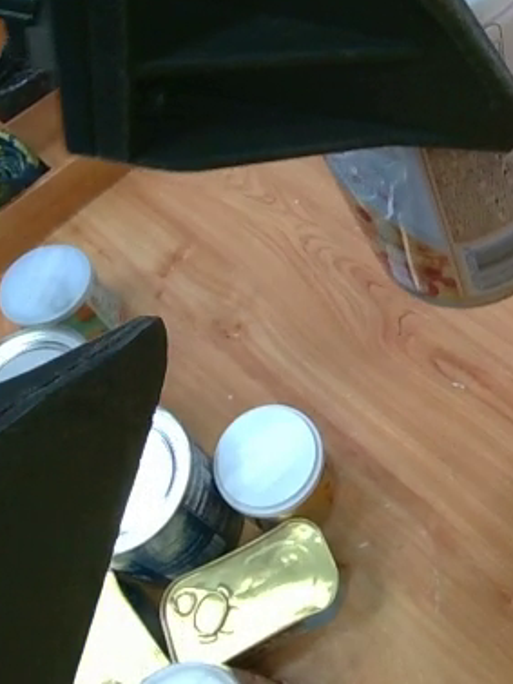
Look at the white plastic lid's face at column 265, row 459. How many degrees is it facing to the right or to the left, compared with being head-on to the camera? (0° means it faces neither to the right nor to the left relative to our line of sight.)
15 deg left
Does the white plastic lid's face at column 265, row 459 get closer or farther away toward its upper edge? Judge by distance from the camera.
Farther away
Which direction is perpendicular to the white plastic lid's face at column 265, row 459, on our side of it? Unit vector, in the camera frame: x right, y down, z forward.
x=-0.26, y=-0.45, z=-0.86
